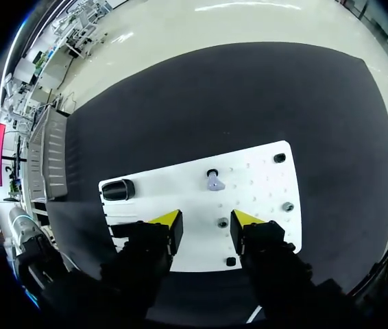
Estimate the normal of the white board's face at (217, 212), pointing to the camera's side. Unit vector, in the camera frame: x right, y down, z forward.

(-0.25, -0.04, -0.97)

